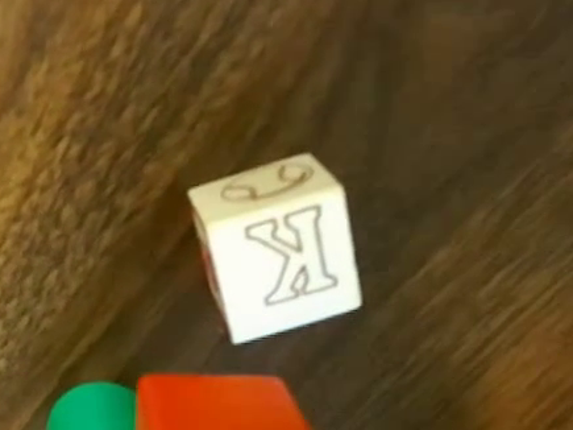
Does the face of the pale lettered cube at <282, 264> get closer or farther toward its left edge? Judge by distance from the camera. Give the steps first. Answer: Normal (right, down, forward): [0.24, 0.29, -0.93]
Result: Closer
